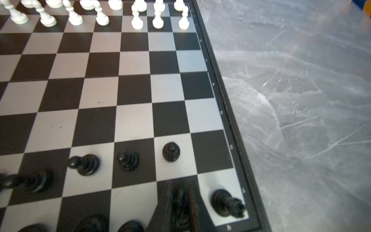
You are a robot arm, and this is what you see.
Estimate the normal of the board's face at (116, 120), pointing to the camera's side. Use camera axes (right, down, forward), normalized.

x=0.13, y=-0.42, z=-0.90

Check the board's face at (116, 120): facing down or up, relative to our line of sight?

Up.

